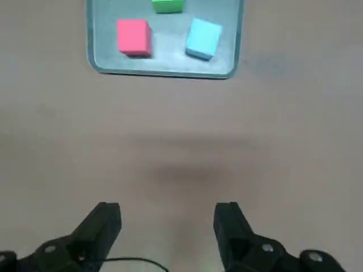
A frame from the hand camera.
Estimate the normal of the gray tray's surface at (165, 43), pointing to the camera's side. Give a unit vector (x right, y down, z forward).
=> [-0.02, 0.19, -0.98]
